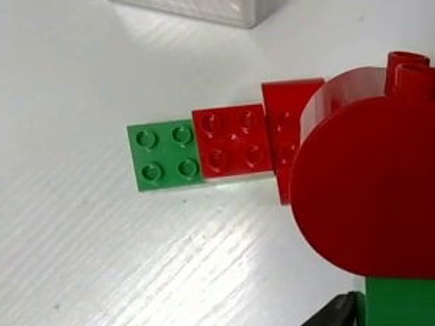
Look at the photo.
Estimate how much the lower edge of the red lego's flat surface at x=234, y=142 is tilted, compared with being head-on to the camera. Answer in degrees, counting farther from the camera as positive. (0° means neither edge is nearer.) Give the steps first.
Normal (right, down, forward): x=-0.08, y=-0.09, z=-0.99
Result: -7

